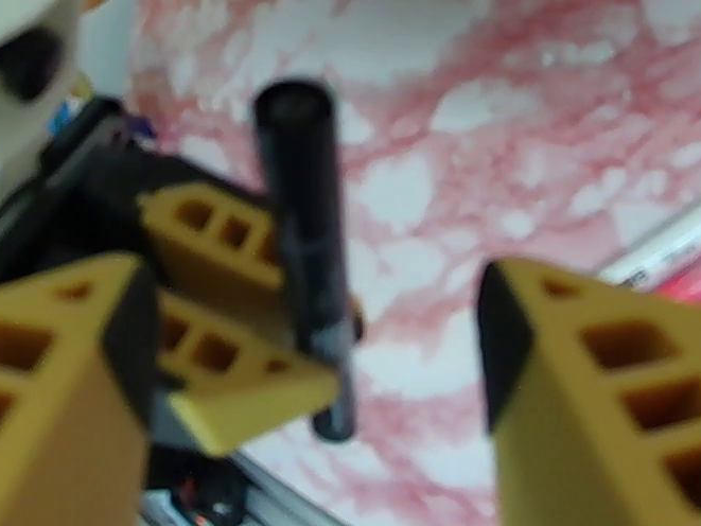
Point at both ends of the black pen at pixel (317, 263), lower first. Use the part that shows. (351, 439) and (286, 80)
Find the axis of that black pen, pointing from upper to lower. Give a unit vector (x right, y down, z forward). (0.07, 0.60, 0.80)
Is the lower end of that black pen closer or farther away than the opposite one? farther away
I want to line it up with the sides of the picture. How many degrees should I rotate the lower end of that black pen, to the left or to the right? turn it 10 degrees to the left
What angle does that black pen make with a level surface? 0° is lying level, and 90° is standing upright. 32 degrees
